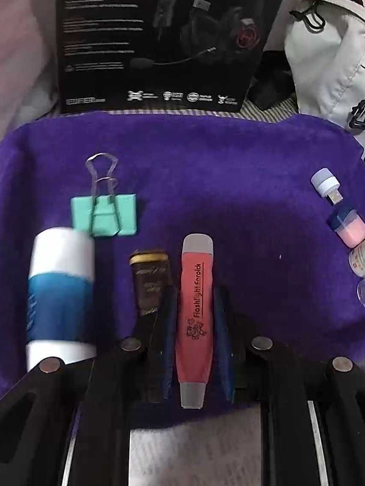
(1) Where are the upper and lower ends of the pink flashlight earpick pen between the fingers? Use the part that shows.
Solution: <197, 233> and <191, 408>
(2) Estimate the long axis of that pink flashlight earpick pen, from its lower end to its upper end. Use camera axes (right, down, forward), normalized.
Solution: (0.05, -0.90, 0.44)
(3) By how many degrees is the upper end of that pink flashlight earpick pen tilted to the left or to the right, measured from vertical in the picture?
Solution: to the right by 2 deg
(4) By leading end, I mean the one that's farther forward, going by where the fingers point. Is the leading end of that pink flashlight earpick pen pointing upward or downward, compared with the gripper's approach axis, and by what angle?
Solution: upward by 45 deg
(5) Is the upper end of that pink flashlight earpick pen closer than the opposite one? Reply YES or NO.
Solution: NO
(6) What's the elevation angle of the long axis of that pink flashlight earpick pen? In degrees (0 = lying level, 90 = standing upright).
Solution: 2 deg
